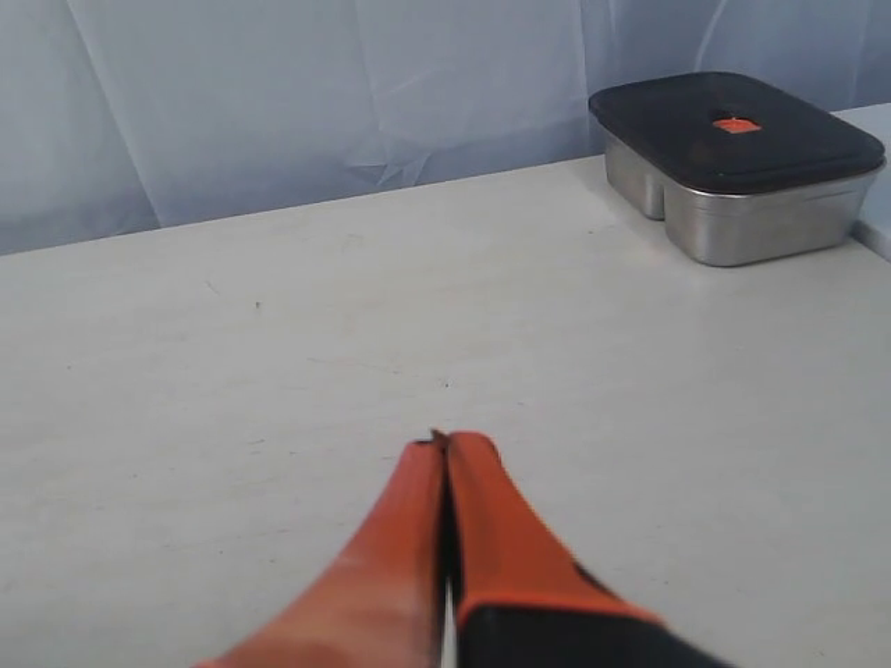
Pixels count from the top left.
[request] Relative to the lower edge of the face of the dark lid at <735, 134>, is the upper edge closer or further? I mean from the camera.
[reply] Further
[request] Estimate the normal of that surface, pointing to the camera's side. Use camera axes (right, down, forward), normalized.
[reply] (-0.12, -0.80, -0.59)
